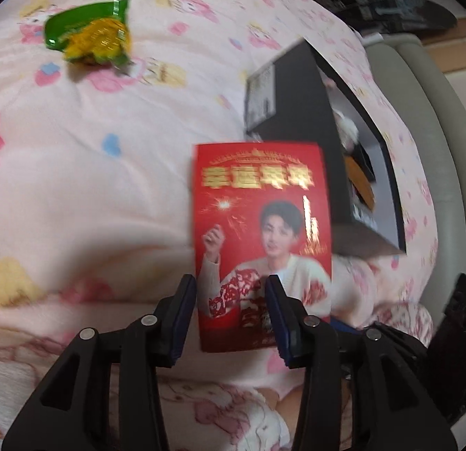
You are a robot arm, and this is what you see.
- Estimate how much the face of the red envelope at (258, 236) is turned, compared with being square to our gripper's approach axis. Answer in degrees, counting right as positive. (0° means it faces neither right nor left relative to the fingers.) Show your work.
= Normal (right, down, forward): (0.06, -0.11, -0.99)
Fingers: (-0.03, -0.26, 0.97)
Result: 2
